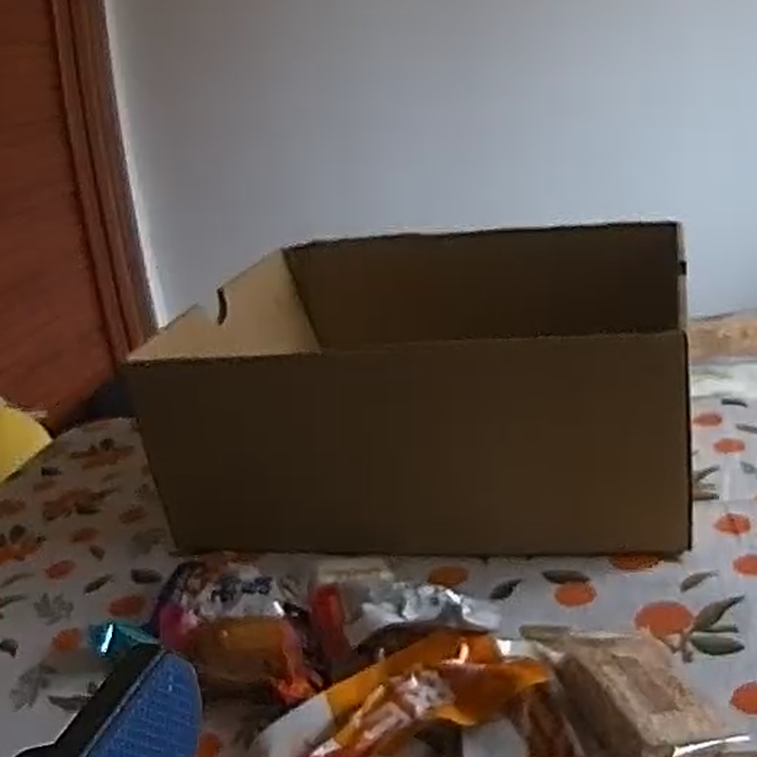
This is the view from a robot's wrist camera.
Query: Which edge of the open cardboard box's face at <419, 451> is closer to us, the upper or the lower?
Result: upper
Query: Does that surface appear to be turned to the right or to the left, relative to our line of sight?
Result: left
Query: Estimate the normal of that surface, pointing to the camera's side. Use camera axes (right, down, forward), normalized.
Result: [-0.28, 0.42, -0.87]
